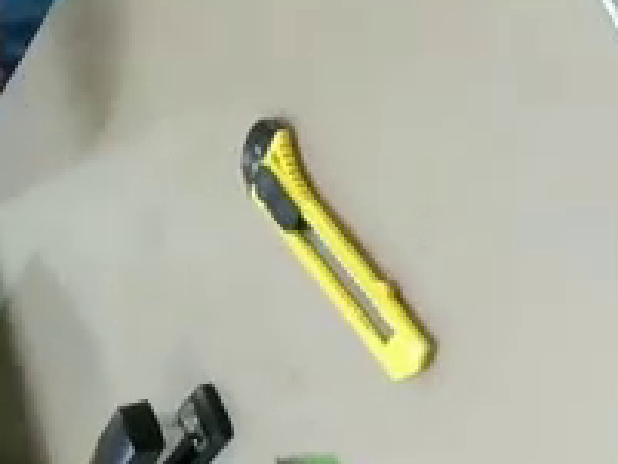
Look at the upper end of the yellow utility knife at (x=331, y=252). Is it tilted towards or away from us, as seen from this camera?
away from us

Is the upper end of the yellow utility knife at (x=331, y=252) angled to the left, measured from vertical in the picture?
yes

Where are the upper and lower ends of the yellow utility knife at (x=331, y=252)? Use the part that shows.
(x=240, y=136) and (x=419, y=371)

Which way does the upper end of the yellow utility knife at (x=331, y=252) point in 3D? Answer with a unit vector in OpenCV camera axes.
(-0.52, -0.67, 0.52)

